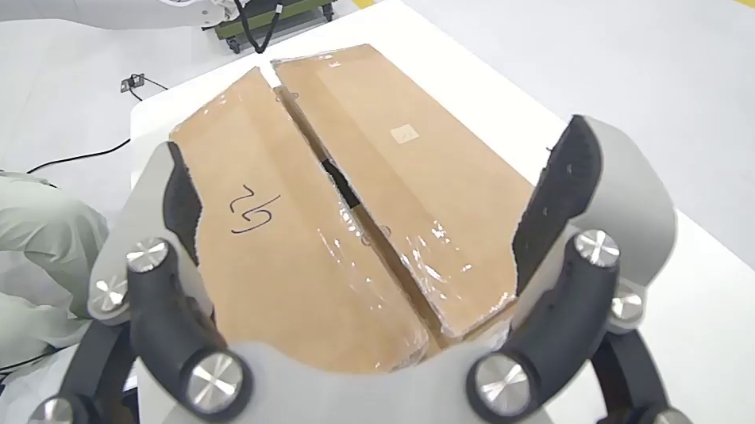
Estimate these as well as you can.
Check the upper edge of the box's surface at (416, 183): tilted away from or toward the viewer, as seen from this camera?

Away.

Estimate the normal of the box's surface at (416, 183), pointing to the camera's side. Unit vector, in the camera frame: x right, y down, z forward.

(-0.06, -0.58, -0.81)

